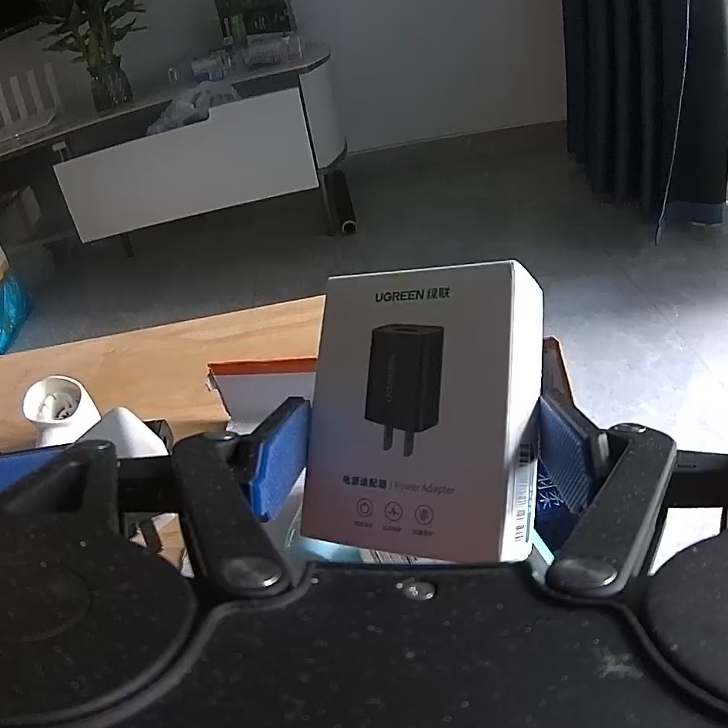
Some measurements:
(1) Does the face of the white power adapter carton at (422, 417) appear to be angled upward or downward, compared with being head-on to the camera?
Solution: Up.
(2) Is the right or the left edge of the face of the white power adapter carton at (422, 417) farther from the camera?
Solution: Left.
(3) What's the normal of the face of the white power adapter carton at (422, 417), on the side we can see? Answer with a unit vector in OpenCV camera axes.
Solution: [-0.48, -0.24, -0.84]
